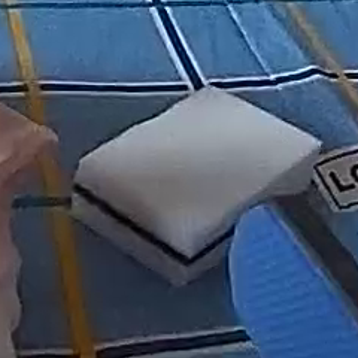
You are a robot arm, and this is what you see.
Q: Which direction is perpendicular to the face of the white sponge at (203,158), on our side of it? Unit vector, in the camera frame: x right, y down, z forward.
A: (0.15, -0.78, -0.61)
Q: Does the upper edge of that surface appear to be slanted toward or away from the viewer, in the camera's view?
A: away from the viewer
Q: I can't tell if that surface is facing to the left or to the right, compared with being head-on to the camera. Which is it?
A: to the right
